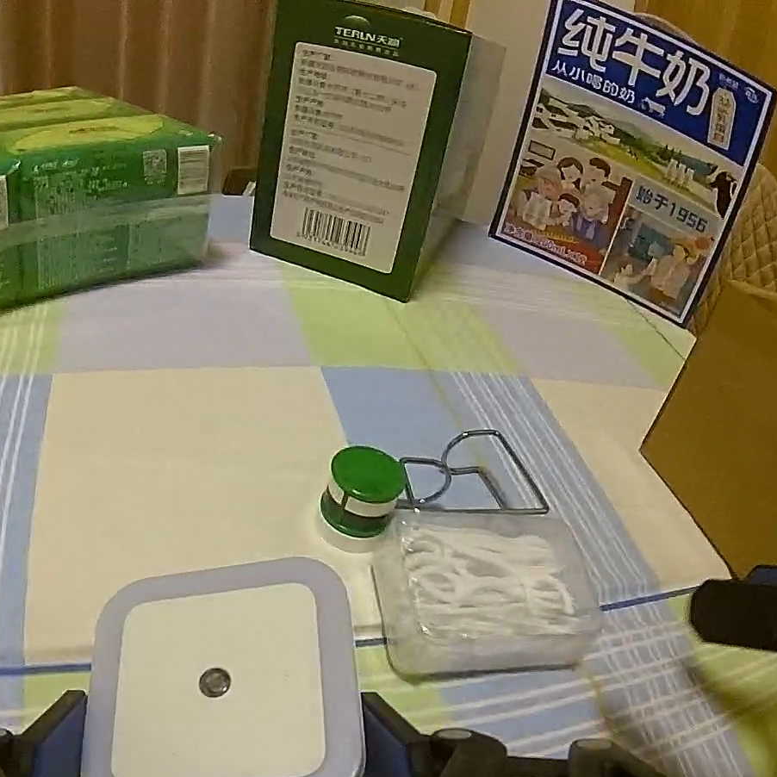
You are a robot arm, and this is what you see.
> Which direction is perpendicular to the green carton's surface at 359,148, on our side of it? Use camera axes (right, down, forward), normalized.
[-0.27, 0.47, -0.84]
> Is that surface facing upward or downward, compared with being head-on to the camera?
down
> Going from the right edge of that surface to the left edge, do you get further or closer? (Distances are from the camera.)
further
